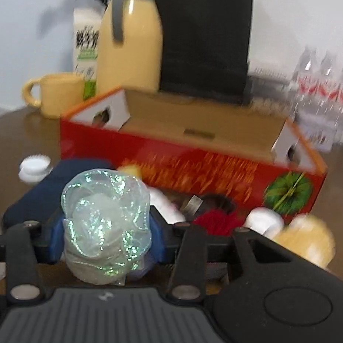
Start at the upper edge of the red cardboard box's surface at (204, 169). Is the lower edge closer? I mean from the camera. No
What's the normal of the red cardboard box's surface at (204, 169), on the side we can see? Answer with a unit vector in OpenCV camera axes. [-0.19, 0.47, -0.86]
